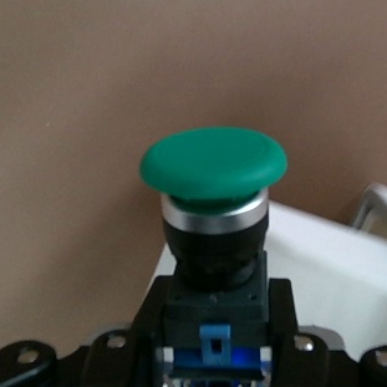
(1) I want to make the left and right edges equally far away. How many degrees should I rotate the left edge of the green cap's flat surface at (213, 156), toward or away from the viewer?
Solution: turn it toward the viewer by 5°
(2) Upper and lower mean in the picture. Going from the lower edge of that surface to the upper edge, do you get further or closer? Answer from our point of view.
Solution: further
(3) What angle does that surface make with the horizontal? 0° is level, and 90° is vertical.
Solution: 83°
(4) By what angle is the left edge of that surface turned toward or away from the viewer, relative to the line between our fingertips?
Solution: 0°
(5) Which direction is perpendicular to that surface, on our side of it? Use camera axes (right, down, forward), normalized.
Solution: (-0.06, -0.86, -0.51)
